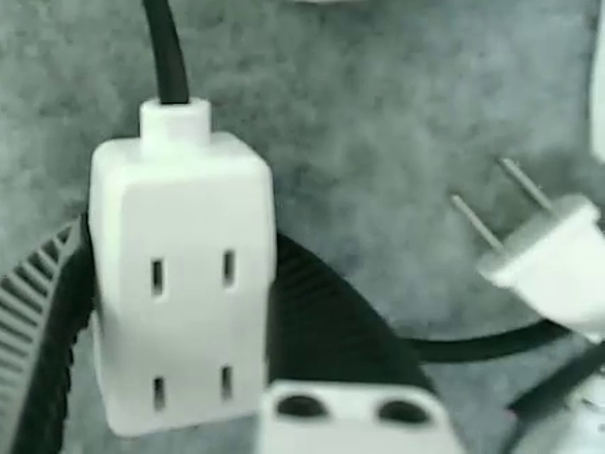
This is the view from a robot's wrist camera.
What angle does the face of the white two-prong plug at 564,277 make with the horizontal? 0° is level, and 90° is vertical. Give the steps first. Normal (right, down, forward): x=0.26, y=0.27, z=-0.93
Up: x=0.34, y=0.36, z=-0.87
Result: 8 deg
